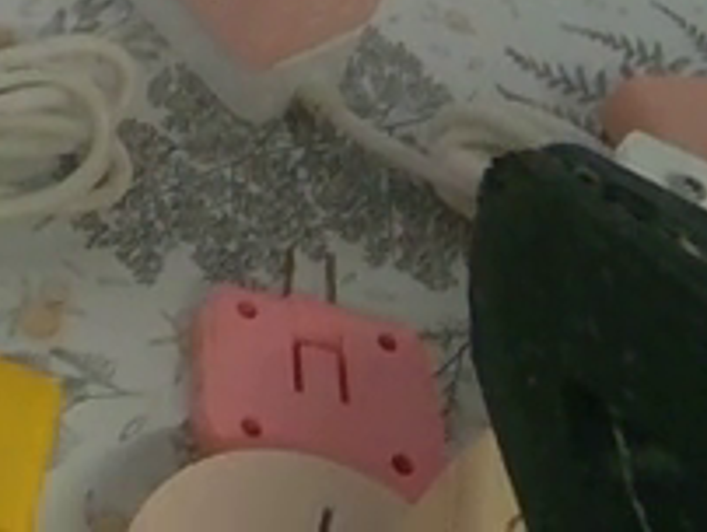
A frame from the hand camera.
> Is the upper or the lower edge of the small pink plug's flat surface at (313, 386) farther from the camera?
upper
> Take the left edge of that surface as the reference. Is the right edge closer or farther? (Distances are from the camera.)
farther
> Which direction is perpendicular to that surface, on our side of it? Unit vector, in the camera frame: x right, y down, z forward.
x=0.33, y=-0.54, z=-0.78
